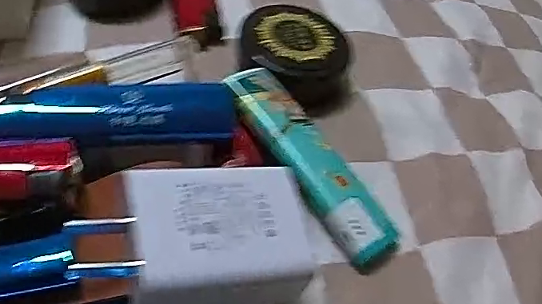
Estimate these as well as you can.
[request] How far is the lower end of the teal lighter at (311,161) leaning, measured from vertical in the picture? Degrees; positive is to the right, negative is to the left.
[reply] 38
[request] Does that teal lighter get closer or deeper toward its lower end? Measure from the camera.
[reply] closer
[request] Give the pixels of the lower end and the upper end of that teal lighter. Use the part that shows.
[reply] (380,257) and (234,69)
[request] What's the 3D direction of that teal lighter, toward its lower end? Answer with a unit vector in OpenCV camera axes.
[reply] x=0.58, y=0.74, z=-0.34
